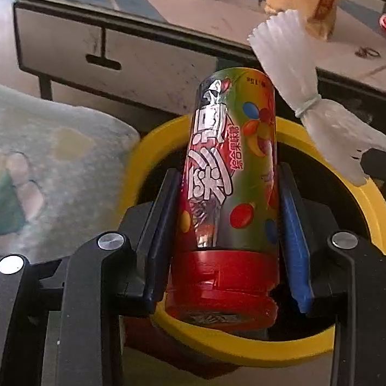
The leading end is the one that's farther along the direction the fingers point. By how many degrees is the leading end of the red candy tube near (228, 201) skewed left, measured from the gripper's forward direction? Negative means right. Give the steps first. Ends: upper (239, 67); lower (216, 334)
Axis, lower to upper (right, down, forward): [0.13, -0.92, 0.37]
Fingers: [0.07, -0.52, 0.85]
Result: -6
